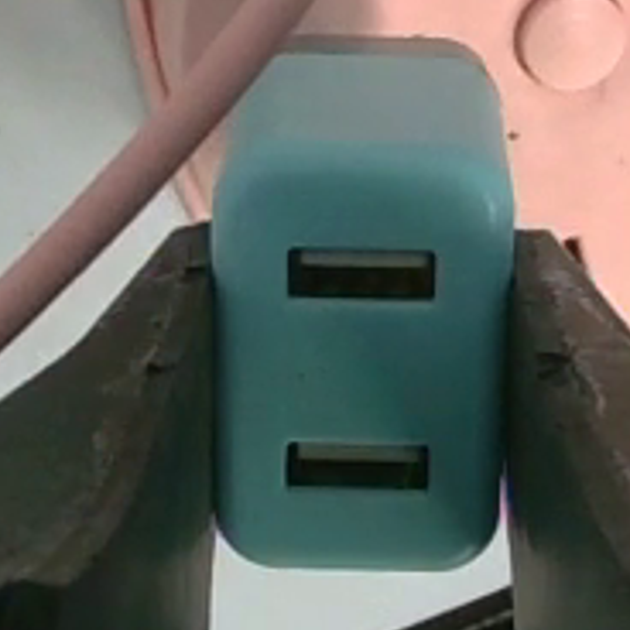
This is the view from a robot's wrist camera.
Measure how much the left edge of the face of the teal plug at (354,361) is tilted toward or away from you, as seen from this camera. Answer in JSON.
{"direction": "away", "degrees": 3}

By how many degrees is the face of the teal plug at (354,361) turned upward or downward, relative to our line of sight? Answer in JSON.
{"direction": "down", "degrees": 17}

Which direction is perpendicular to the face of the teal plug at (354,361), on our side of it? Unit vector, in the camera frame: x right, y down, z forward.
x=-0.07, y=0.26, z=-0.96

